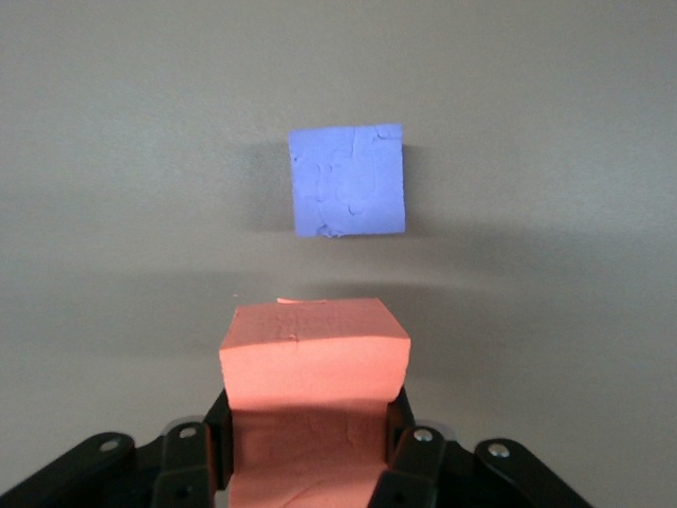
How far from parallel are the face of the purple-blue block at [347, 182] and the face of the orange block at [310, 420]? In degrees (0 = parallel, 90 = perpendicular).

7 deg.

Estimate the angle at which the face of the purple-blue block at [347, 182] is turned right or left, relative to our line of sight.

Right by 1 deg.

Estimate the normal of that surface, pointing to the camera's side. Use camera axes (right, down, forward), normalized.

[0.00, 0.14, -0.99]

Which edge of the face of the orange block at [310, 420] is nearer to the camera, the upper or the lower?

The upper edge.

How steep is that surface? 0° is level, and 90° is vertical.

8 deg.

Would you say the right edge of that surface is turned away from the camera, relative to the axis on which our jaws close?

Yes.

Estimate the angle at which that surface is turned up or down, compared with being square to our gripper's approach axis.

Down by 4 deg.

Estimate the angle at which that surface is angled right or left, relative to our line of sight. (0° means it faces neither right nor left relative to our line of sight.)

Right by 5 deg.

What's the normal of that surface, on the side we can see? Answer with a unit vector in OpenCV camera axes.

[0.13, 0.15, -0.98]

